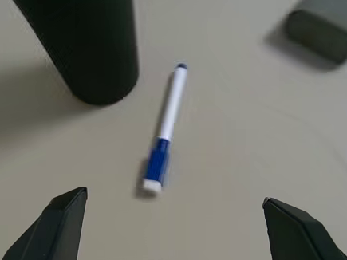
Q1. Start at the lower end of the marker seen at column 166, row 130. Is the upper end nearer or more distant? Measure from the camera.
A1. more distant

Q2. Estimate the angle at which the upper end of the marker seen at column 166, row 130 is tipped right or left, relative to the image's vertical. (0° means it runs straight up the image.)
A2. 15° right

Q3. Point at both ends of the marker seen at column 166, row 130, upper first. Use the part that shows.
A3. column 183, row 64 and column 150, row 193

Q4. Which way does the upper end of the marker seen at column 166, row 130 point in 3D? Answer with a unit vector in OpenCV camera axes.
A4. (0.20, -0.82, 0.54)

